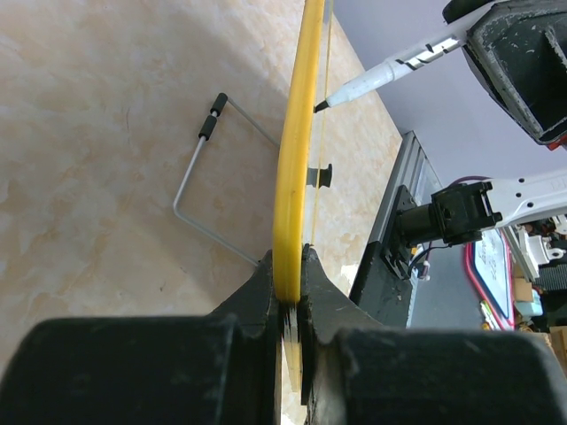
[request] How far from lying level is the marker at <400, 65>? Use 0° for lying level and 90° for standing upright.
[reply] 62°
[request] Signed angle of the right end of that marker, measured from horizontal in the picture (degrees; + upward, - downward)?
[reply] 29
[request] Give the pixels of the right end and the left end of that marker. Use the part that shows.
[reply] <507, 4> and <315, 112>
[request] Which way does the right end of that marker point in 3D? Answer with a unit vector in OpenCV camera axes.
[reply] [0.87, -0.44, -0.21]
